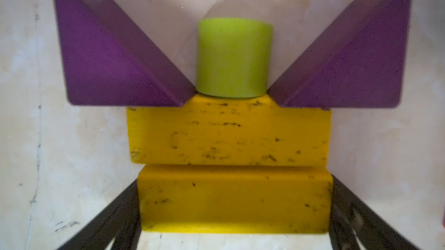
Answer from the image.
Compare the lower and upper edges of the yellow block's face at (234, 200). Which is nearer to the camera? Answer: Upper
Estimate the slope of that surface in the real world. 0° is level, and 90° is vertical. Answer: 0 deg
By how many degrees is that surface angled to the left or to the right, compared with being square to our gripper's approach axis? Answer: 0 deg
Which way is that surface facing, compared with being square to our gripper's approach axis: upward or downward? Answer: Up
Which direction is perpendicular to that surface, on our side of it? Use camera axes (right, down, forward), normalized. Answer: x=-0.04, y=0.32, z=-0.95
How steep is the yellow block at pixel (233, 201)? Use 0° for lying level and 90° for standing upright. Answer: 1 deg
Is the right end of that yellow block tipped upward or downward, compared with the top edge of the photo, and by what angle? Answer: Down by 2 deg
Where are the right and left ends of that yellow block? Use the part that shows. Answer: (338, 205) and (133, 197)
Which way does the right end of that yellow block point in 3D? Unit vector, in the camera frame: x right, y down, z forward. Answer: x=1.00, y=0.03, z=-0.02
